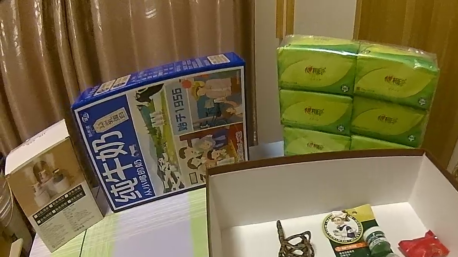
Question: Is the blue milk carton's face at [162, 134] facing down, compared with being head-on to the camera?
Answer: Yep.

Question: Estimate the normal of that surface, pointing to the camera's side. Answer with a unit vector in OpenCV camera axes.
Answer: [0.21, 0.42, -0.88]

